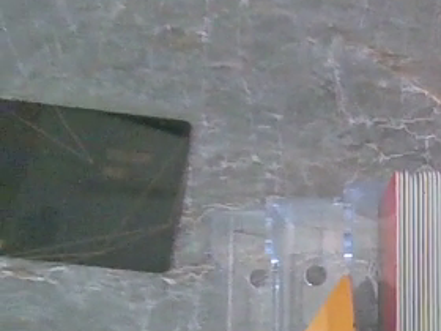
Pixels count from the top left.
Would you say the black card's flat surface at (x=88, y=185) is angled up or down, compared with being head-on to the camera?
up
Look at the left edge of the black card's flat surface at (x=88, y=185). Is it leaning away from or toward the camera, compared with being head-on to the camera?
away
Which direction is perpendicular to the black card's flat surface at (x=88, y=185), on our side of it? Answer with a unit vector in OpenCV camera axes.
[-0.36, -0.21, -0.91]
